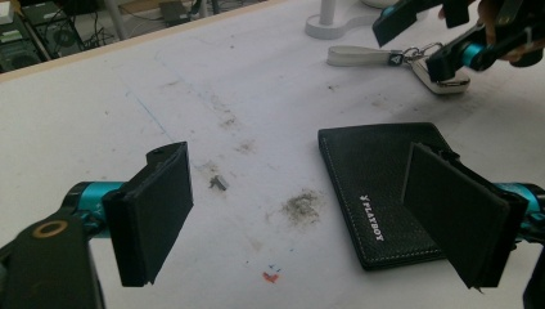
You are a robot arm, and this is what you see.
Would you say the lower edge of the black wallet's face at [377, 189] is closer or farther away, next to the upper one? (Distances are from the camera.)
closer
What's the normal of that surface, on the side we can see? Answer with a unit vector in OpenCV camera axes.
[-0.02, -0.69, -0.72]
